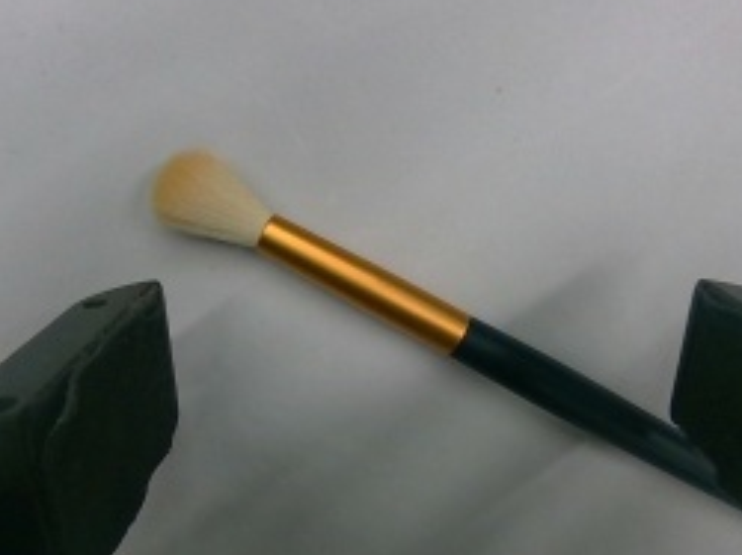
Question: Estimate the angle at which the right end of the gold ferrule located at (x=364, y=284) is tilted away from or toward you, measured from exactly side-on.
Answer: 3 degrees away.

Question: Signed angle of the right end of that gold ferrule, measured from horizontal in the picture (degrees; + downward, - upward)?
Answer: 28

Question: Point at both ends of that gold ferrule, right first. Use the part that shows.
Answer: (x=462, y=337) and (x=264, y=230)

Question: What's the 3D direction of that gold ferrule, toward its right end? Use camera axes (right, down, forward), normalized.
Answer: [0.88, 0.47, 0.06]

